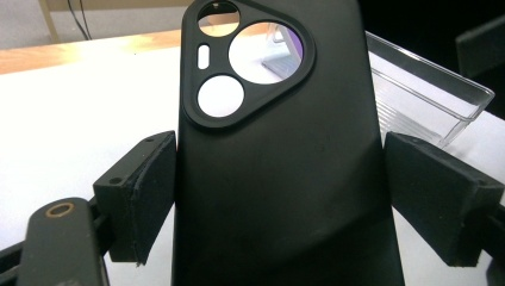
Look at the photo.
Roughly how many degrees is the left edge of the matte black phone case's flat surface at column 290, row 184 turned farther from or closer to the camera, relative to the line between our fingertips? farther by 3 deg
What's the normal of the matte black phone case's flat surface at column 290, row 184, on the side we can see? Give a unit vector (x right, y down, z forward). [-0.05, -0.21, -0.98]
